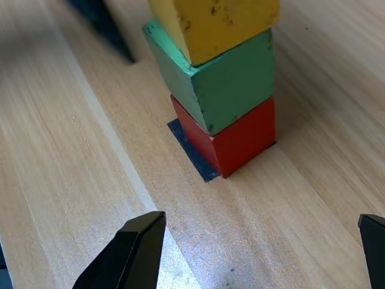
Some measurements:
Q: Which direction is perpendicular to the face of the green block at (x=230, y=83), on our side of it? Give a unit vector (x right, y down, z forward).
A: [0.51, 0.61, -0.61]
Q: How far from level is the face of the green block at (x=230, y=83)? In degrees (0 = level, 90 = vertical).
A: 89 degrees
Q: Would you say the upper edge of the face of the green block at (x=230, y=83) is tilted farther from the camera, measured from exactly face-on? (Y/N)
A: N
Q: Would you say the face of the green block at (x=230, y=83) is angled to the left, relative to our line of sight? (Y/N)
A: N
